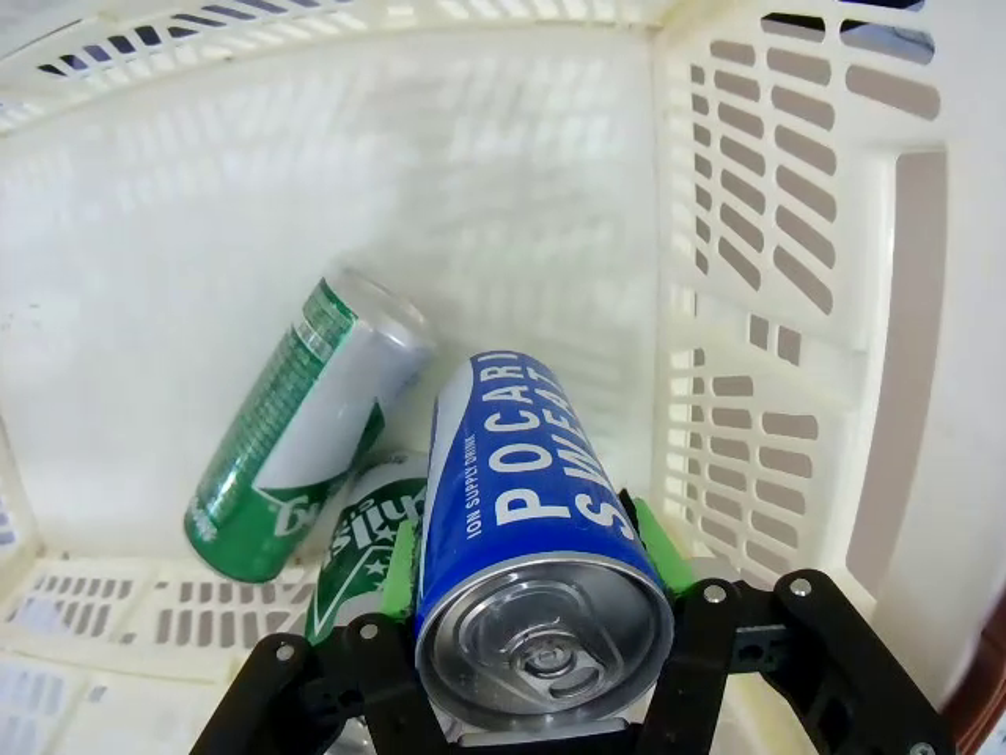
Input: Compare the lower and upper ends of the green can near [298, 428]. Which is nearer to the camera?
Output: Upper.
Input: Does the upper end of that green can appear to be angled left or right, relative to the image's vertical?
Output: Right.
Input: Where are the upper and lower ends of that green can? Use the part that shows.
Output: [385, 288] and [219, 572]
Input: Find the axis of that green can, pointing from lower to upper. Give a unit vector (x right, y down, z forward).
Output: (0.57, -0.81, -0.11)
